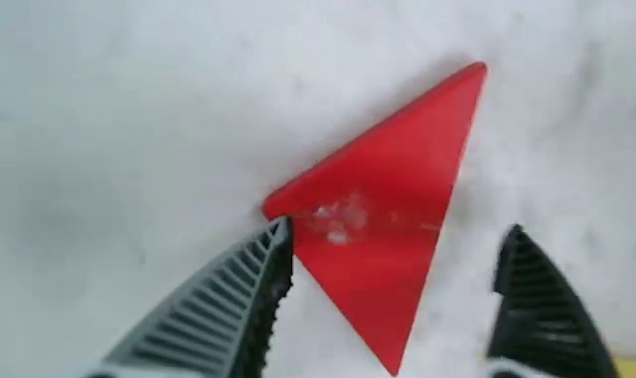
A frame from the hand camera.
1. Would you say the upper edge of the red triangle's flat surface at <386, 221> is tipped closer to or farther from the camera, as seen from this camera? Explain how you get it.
Normal (right, down, forward): x=-0.03, y=0.39, z=-0.92
Result: closer to the camera
